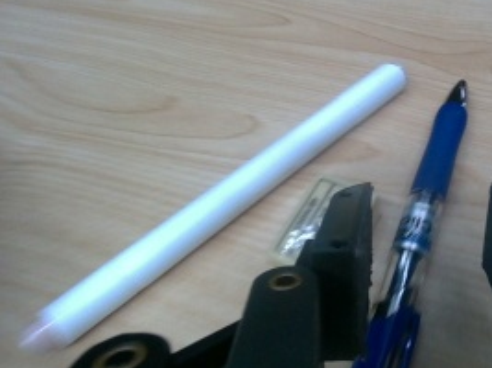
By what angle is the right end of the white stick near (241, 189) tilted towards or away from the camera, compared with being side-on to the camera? 4 degrees away from the camera
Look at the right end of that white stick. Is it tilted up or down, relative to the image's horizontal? up
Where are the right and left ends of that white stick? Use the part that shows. (402, 68) and (28, 349)
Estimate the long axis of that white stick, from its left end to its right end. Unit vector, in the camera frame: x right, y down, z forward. x=0.78, y=-0.62, z=0.07
